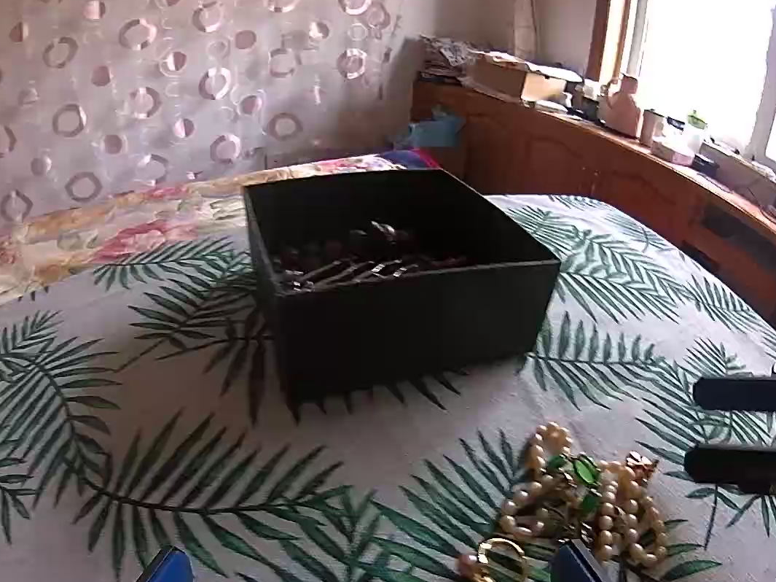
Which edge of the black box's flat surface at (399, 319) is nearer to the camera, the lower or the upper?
Upper

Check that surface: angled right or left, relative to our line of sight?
Right

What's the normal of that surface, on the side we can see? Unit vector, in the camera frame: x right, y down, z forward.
(0.35, 0.53, -0.77)

